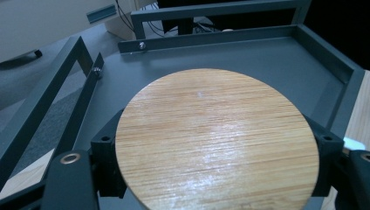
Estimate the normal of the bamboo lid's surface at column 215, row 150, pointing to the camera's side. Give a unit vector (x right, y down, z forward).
[0.01, -0.70, -0.71]
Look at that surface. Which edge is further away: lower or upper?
Upper
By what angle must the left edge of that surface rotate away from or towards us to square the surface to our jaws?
Turn it 1° away from us
